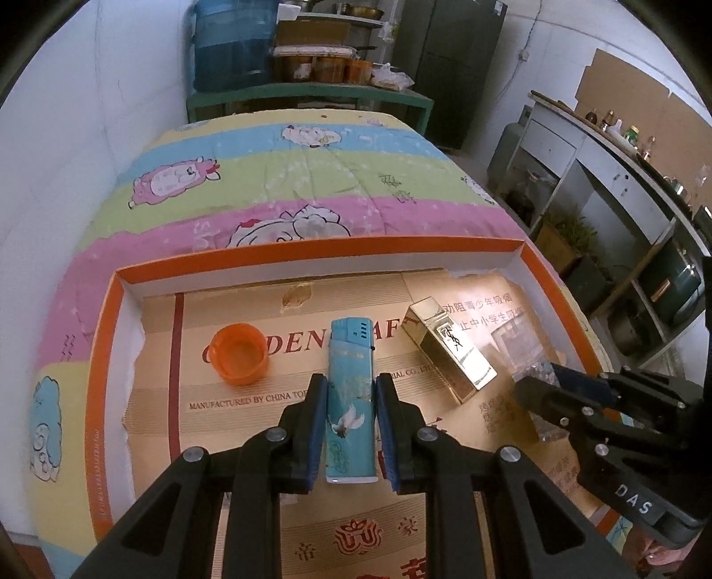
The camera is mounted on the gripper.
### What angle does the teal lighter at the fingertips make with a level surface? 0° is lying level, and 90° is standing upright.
0 degrees

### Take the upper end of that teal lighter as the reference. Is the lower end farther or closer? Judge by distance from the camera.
closer

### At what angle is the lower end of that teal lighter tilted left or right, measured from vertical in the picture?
0 degrees

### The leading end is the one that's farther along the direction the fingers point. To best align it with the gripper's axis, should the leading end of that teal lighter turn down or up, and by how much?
turn it down by 39 degrees

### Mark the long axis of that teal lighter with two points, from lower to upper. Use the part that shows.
x=350, y=483 and x=350, y=317

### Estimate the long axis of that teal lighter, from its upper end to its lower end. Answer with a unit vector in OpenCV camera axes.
x=0.01, y=0.76, z=-0.65

